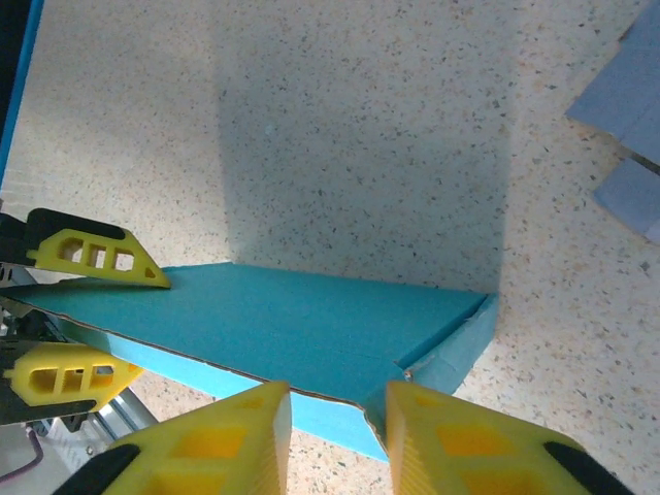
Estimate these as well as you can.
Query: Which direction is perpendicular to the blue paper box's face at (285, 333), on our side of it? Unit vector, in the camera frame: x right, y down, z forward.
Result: x=0.01, y=-0.99, z=-0.11
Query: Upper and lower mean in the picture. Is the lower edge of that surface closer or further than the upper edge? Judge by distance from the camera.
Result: closer
